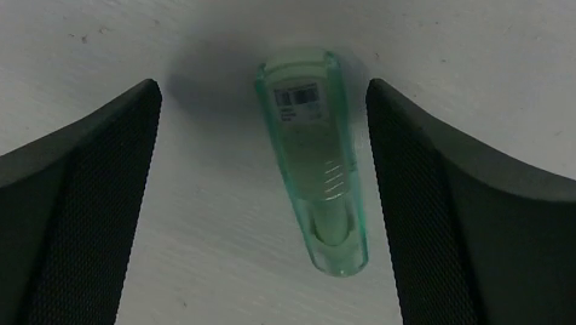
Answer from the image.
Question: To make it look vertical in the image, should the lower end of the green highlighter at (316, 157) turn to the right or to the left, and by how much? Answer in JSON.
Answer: {"turn": "left", "degrees": 11}

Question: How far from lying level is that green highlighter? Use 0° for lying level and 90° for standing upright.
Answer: 6 deg

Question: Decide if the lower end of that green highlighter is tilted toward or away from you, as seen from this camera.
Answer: Away

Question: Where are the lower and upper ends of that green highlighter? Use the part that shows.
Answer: (340, 277) and (295, 49)

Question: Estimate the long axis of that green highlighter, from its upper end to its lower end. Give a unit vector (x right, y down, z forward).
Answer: x=0.18, y=0.78, z=0.60

